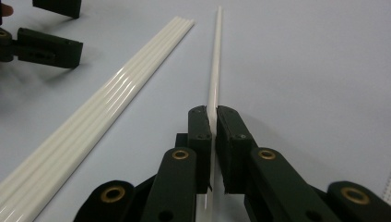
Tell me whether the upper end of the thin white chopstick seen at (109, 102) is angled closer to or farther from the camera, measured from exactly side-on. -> farther
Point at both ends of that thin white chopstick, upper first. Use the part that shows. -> (187, 15) and (4, 219)
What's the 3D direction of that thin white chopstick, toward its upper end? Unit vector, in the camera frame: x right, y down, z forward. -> x=0.52, y=-0.77, z=0.37
